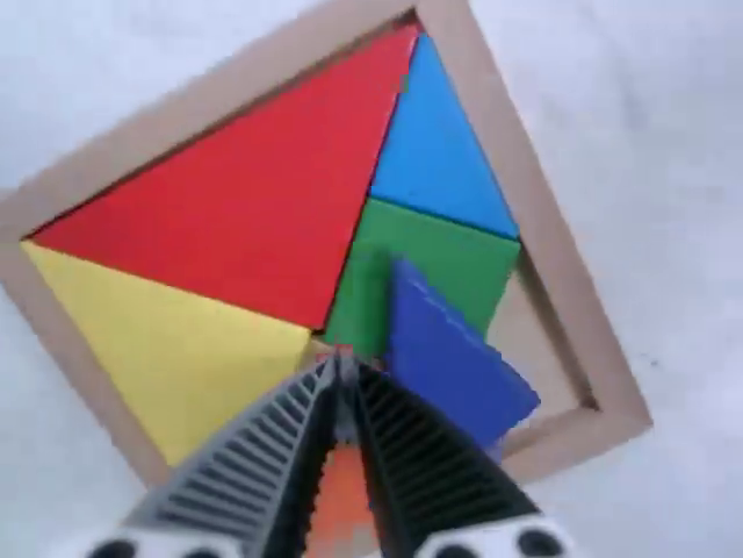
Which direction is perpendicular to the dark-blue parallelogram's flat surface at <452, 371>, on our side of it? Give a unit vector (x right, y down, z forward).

[-0.09, 0.30, -0.95]

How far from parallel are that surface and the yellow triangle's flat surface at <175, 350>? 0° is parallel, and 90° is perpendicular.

3 degrees

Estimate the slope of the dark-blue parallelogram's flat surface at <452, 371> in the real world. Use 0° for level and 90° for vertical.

5 degrees

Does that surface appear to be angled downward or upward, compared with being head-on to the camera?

downward

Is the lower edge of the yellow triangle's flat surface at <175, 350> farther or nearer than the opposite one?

farther

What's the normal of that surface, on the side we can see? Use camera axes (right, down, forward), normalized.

[-0.05, 0.26, -0.96]

